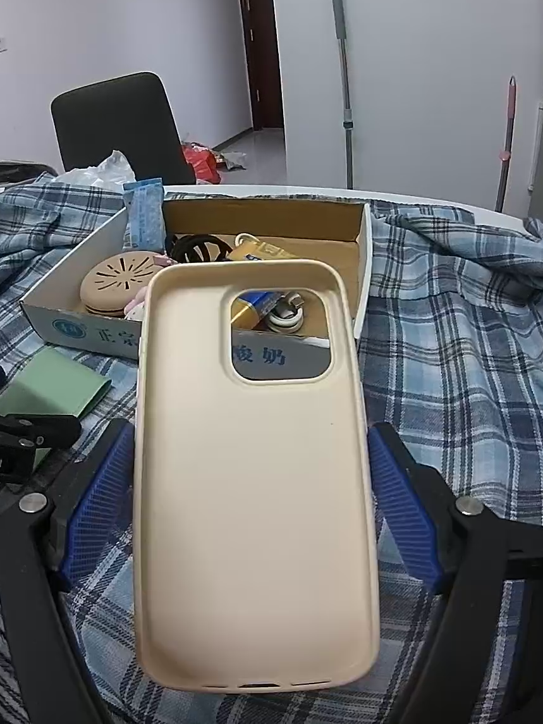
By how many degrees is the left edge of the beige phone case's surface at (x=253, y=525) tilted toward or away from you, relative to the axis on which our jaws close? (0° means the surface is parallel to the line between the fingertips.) away from me by 3°
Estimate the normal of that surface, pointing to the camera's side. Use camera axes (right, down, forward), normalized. (0.01, -0.49, -0.87)
